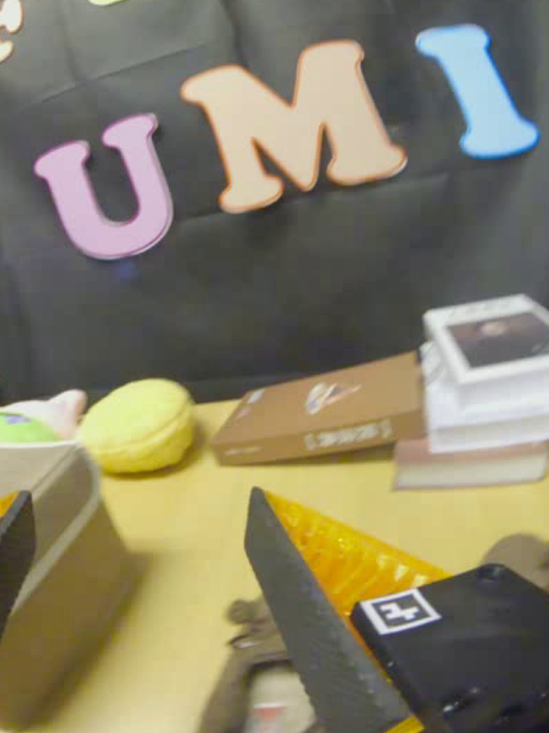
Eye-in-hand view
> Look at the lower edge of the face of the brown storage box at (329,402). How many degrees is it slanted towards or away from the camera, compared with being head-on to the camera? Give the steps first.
Normal (right, down, forward): x=-0.33, y=-0.88, z=-0.34
Result: towards by 62°
